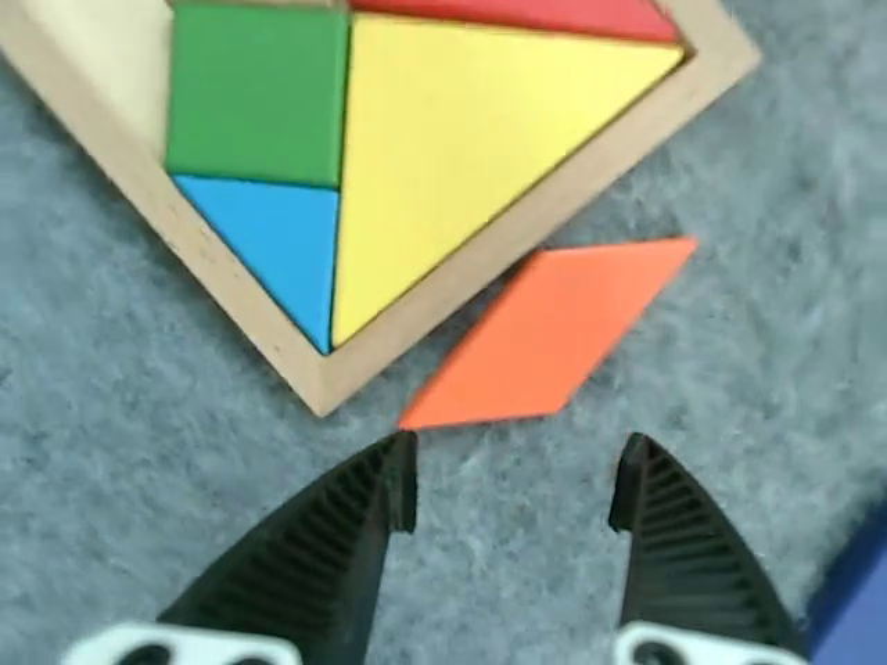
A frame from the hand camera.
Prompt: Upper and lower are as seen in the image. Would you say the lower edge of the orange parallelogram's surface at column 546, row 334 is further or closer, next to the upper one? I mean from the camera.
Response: Further

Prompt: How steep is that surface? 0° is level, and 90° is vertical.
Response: 5 degrees

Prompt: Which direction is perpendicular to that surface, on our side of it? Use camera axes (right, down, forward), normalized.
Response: [0.03, 0.17, -0.99]

